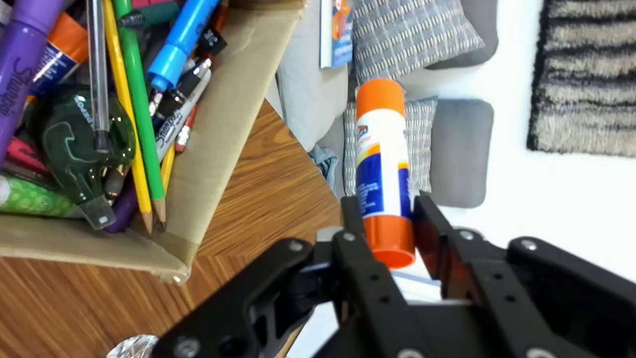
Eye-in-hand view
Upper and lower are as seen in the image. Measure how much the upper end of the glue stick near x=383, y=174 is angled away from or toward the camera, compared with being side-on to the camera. away by 35 degrees
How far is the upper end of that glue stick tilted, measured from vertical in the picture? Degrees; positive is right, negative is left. -4
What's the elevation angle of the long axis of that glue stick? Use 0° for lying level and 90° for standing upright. 24 degrees
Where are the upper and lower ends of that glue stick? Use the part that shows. x=377, y=78 and x=389, y=269
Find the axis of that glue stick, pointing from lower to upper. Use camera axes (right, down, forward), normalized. [0.04, -0.84, 0.53]
